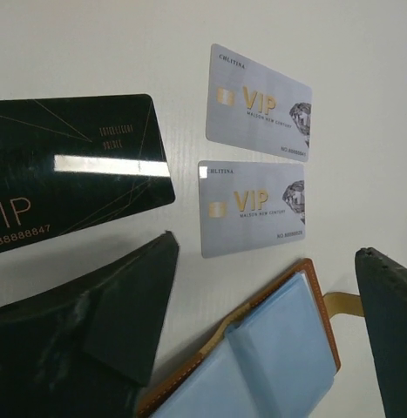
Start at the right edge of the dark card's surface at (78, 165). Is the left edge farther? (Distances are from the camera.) No
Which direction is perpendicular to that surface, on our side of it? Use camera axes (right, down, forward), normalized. [0.54, 0.03, -0.84]
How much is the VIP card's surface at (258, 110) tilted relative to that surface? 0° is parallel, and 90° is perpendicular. 0°
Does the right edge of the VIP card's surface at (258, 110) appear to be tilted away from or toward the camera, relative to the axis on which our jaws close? Away from the camera
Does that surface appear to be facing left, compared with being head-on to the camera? No
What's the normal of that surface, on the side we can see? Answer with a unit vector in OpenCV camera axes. [0.54, 0.03, -0.84]
